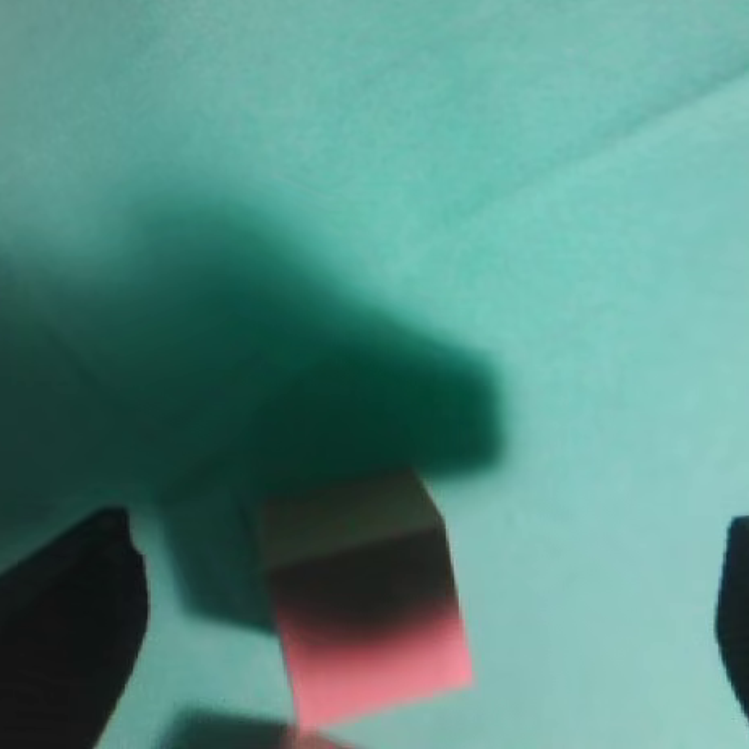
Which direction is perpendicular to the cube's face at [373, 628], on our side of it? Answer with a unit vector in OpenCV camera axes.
(0.14, 0.17, -0.98)

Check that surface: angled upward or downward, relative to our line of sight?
down

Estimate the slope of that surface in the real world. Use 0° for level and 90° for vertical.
3°

